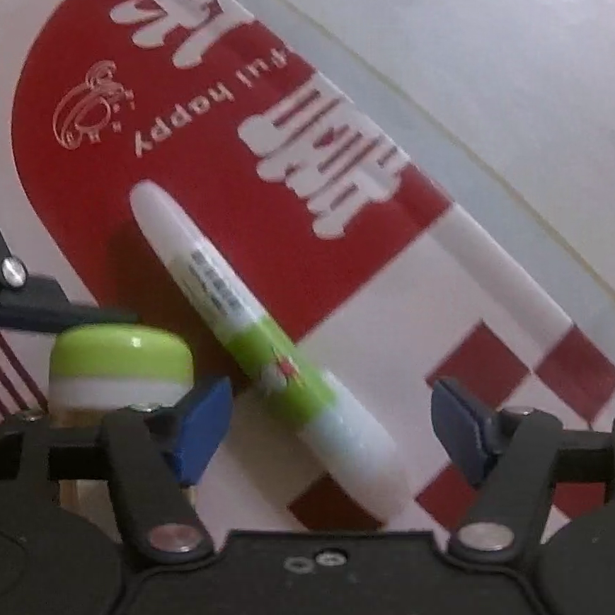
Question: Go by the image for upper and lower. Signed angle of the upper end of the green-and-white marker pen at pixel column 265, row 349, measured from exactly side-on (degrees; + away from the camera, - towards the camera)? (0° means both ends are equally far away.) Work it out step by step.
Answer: Ends: upper column 133, row 187; lower column 406, row 504
Axis, lower to upper (right, down, forward): (-0.66, -0.74, 0.12)
Result: 7

